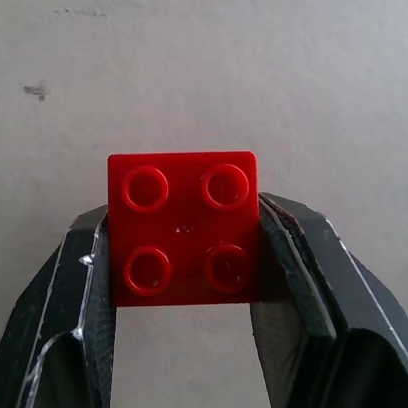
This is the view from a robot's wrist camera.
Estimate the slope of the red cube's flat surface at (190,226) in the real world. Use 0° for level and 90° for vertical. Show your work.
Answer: Normal (right, down, forward): x=0.12, y=0.05, z=-0.99
Up: x=0.21, y=-0.20, z=-0.96
Result: 16°.
